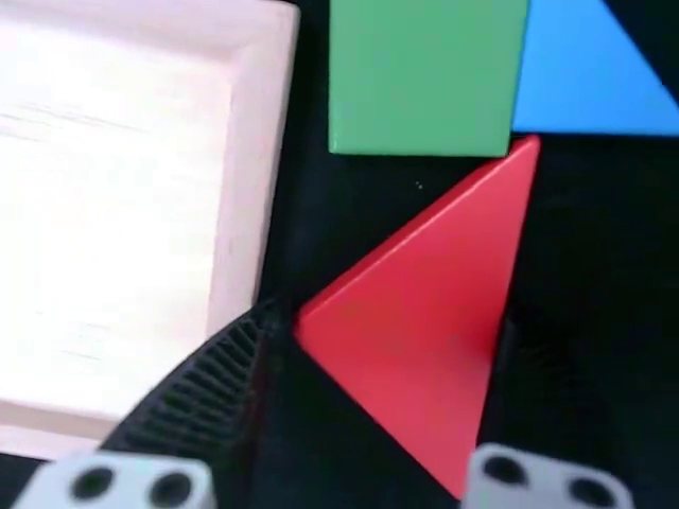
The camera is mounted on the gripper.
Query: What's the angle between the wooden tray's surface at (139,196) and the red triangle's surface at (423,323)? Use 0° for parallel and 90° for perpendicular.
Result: 2 deg
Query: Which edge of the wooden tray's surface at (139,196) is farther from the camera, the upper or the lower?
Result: Lower
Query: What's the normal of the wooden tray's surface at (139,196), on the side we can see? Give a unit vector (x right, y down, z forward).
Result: (-0.05, 0.36, -0.93)
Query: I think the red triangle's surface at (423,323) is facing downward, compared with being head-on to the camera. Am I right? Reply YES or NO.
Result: YES
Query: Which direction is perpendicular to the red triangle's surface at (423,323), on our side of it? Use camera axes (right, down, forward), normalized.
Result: (-0.02, 0.34, -0.94)
